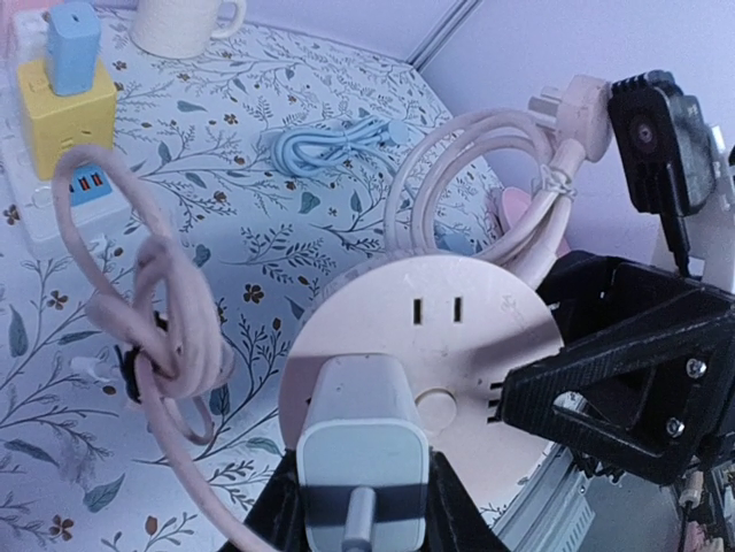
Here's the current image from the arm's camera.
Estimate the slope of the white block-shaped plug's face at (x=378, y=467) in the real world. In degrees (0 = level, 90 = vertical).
50°
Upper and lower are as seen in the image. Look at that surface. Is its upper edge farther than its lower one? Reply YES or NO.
NO
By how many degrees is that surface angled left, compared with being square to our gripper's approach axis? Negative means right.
0
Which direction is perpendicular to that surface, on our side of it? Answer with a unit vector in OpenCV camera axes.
x=0.00, y=0.10, z=-0.99
